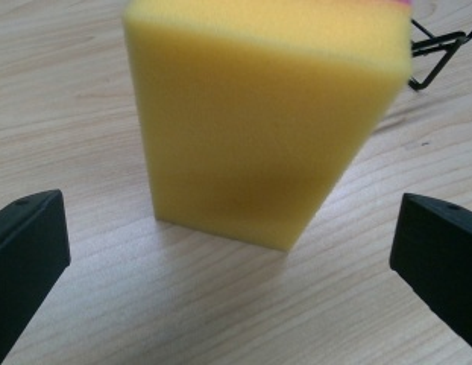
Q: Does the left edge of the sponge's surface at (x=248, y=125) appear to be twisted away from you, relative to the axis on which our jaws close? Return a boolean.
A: true
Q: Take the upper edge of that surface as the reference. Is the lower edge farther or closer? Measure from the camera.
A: farther
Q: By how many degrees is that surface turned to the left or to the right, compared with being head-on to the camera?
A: 12° left
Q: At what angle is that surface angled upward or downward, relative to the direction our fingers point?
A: 39° down
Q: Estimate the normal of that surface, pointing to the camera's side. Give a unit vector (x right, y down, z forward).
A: [-0.18, 0.81, -0.55]
